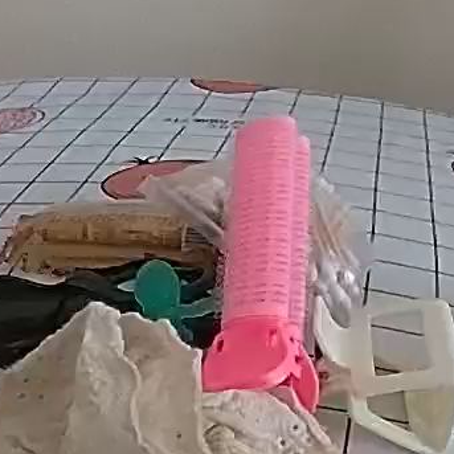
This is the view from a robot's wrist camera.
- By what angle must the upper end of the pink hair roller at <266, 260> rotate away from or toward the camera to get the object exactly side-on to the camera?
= Turn it 35° toward the camera.
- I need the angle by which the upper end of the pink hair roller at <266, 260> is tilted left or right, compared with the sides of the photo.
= 6° right.
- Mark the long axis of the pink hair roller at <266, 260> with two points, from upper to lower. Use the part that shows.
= <281, 115> and <252, 406>
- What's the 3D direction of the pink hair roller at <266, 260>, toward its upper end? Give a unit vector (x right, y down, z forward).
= [0.09, -0.81, 0.58]
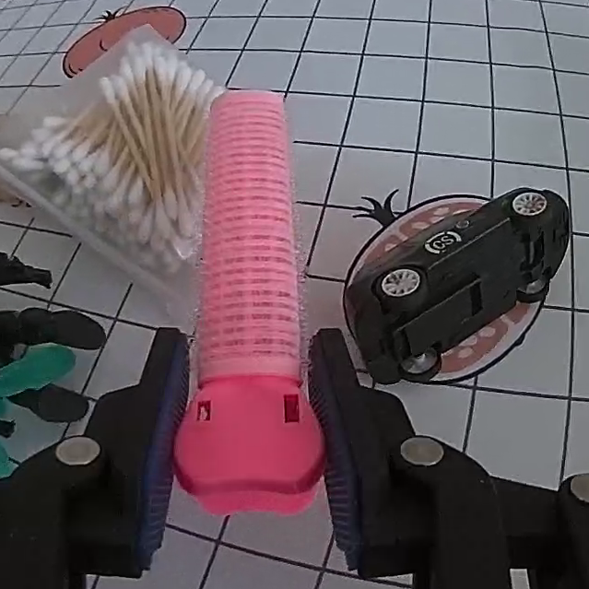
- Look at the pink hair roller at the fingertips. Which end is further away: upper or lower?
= The upper end.
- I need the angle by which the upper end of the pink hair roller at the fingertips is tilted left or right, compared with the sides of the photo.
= 1° left.
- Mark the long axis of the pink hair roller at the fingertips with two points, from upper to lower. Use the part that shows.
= <246, 91> and <253, 514>
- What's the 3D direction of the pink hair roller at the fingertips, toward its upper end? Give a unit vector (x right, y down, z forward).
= [-0.06, -0.87, 0.49]
